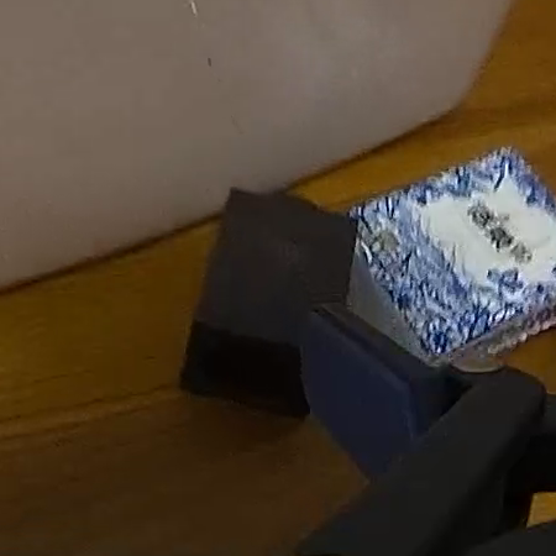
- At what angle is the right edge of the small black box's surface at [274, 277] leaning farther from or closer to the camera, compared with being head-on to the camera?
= farther by 14 degrees
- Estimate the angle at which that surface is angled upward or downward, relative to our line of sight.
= up by 35 degrees
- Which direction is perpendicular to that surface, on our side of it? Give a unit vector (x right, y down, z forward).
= [0.21, -0.56, -0.80]
